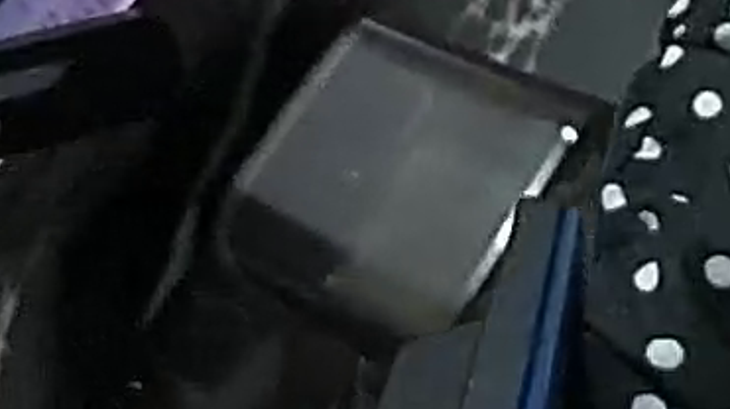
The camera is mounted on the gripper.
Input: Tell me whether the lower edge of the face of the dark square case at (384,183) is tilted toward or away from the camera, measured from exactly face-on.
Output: toward
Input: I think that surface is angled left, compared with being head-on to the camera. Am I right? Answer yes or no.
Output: yes
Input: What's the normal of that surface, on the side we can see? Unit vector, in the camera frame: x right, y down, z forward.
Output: x=-0.46, y=-0.46, z=-0.76
